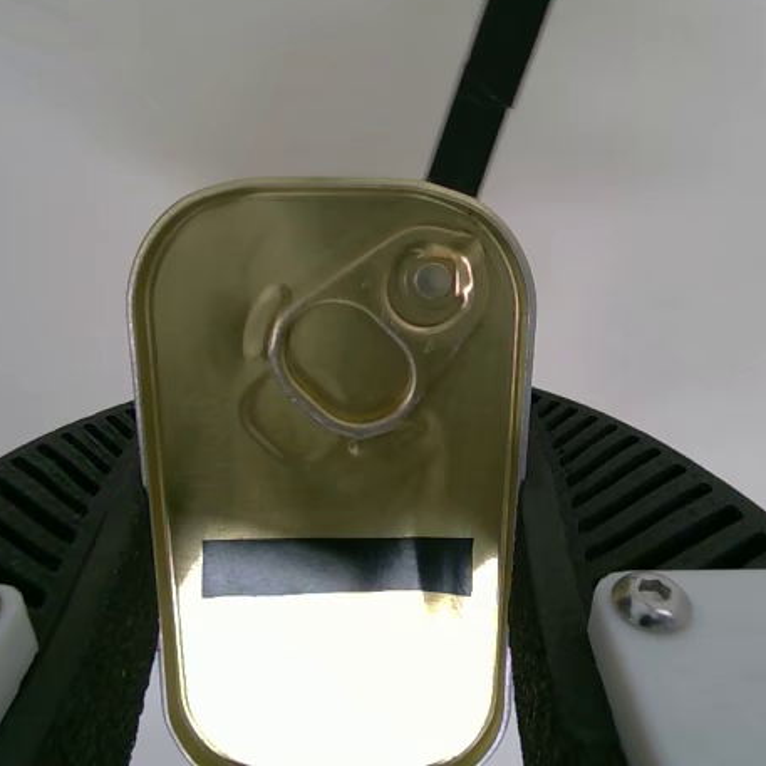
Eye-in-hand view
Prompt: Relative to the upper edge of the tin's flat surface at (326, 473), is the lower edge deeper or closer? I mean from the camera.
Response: deeper

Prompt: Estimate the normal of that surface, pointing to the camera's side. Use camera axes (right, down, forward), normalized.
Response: x=0.02, y=0.18, z=-0.98

